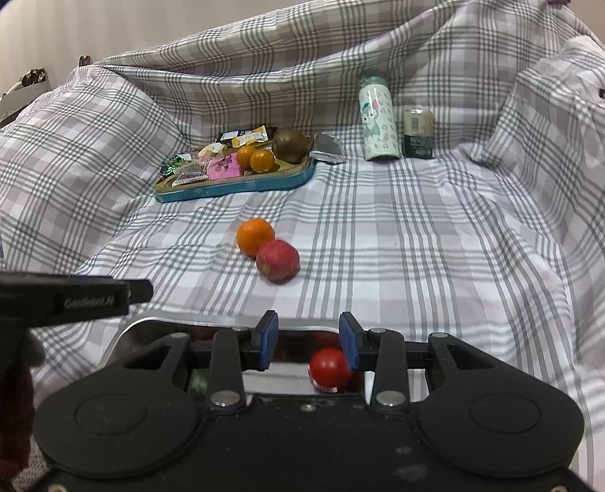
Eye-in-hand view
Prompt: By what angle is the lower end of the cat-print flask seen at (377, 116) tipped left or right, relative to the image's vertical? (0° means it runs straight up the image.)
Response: 9° right.

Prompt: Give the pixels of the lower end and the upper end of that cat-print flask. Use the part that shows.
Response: (383, 159) and (370, 73)

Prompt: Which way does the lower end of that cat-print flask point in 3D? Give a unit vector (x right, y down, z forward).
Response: x=0.05, y=1.00, z=-0.04

